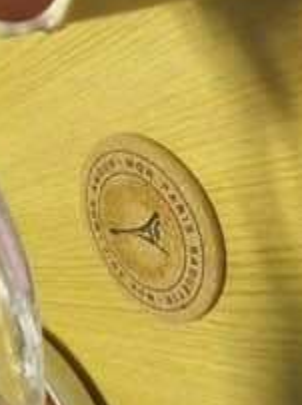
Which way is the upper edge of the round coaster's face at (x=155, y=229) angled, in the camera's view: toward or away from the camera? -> Toward
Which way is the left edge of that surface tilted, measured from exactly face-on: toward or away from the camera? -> Away
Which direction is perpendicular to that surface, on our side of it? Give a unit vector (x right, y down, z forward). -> [-0.78, 0.30, -0.55]
